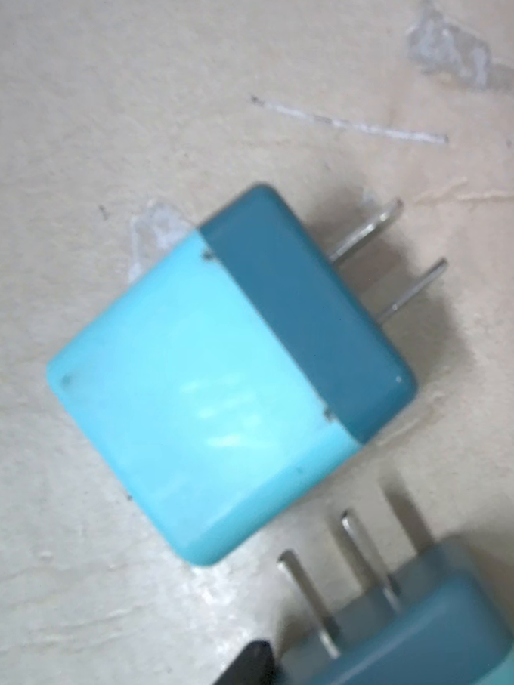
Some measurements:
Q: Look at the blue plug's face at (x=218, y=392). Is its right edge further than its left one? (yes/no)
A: no
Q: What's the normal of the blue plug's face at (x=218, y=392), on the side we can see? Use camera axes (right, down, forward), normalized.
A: (-0.31, -0.11, -0.94)
